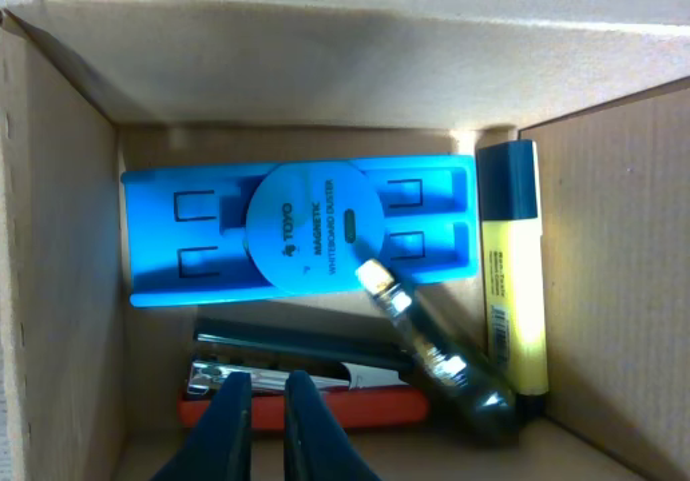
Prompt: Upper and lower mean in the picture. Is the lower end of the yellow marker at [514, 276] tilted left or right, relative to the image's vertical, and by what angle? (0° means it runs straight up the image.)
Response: Right by 4 deg.

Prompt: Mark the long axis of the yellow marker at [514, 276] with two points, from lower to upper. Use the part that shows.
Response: [524, 417] and [504, 142]

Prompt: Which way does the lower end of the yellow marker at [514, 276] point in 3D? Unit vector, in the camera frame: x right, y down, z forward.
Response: [0.09, 0.99, 0.05]

